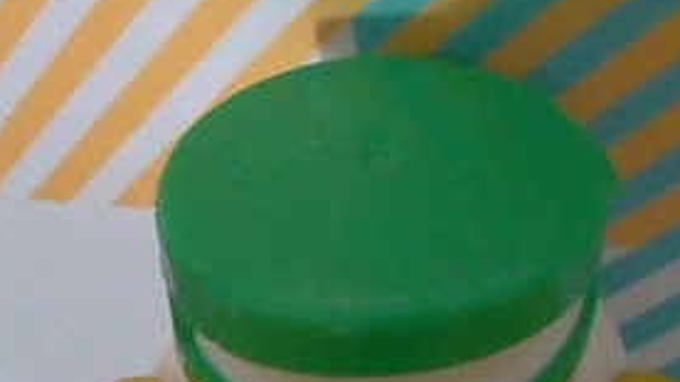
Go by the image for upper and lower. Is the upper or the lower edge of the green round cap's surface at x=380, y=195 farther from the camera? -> Upper.
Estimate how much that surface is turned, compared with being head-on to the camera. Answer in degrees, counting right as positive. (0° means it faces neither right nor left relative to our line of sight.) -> -3
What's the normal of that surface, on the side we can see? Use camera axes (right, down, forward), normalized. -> [-0.06, -0.75, -0.65]
